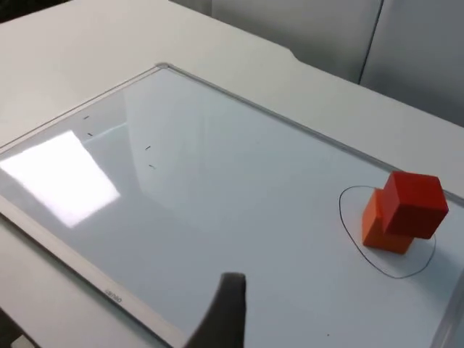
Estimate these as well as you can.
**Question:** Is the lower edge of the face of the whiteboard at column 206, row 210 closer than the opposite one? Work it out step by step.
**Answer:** Normal (right, down, forward): (0.07, -0.74, -0.67)
Result: yes

